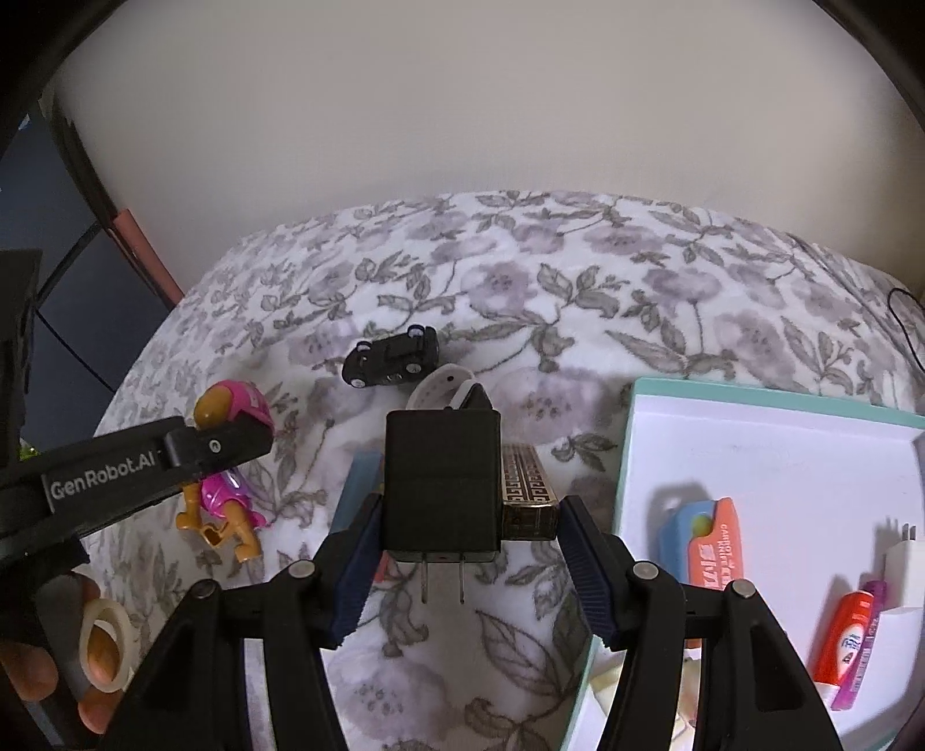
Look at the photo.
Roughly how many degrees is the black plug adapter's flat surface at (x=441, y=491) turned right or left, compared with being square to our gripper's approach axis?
1 degree left
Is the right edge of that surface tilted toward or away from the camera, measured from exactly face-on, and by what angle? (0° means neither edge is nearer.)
5 degrees toward
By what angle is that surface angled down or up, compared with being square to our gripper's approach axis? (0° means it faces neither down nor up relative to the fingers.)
39 degrees up
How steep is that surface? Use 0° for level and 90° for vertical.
16 degrees
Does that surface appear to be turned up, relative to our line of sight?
yes
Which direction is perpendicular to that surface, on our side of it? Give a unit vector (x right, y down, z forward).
(-0.03, -0.49, -0.87)
